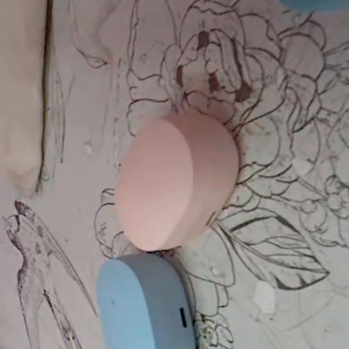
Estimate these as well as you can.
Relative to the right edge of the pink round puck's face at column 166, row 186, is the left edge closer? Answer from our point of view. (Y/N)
N
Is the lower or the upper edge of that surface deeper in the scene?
lower
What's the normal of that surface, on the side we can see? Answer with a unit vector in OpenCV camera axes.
(-0.78, 0.11, -0.62)
